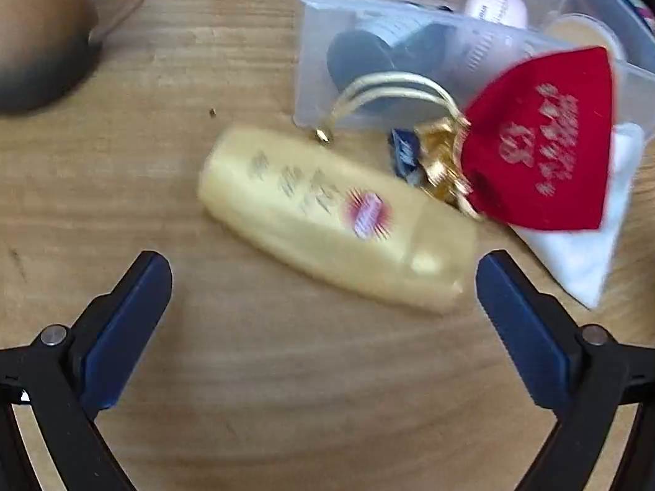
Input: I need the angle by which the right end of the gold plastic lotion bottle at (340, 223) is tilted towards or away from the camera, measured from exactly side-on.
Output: 1° away
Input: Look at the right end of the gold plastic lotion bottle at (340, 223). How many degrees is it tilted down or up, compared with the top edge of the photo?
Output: 25° down
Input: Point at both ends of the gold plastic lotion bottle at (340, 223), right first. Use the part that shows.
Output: (475, 282) and (208, 157)
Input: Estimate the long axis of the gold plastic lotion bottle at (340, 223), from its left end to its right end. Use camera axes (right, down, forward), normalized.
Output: (0.90, 0.43, 0.01)
